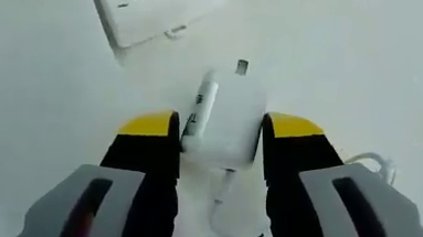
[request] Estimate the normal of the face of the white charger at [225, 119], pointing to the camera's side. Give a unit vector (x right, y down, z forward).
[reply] x=0.15, y=-0.30, z=-0.94
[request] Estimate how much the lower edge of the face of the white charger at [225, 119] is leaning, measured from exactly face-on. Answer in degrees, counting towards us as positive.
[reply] 18
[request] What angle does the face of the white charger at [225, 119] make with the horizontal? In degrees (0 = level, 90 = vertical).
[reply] 4°
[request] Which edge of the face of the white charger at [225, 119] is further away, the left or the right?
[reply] the right edge
